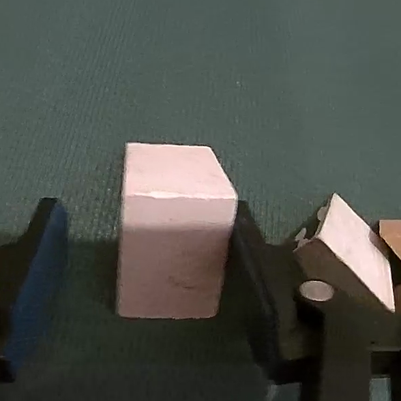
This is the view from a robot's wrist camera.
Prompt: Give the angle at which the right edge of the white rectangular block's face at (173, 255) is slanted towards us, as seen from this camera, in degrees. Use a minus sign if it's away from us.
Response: -6

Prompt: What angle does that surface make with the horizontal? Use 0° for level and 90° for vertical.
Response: 45 degrees

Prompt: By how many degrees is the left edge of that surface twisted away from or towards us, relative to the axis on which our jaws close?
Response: 0 degrees

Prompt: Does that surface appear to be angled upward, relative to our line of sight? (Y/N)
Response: N

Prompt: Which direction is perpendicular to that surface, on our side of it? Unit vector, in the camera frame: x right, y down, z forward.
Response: (0.15, 0.41, -0.90)

